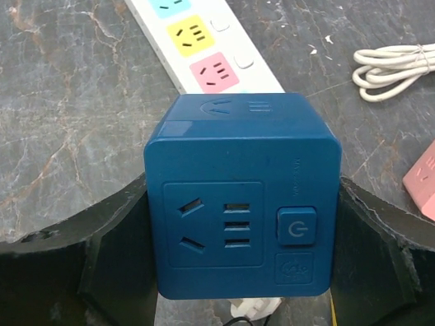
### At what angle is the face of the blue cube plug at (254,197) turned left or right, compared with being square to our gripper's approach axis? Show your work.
Normal (right, down, forward): (-0.05, 0.34, -0.94)
Fingers: (0.05, -0.83, 0.55)
Result: 3° right.

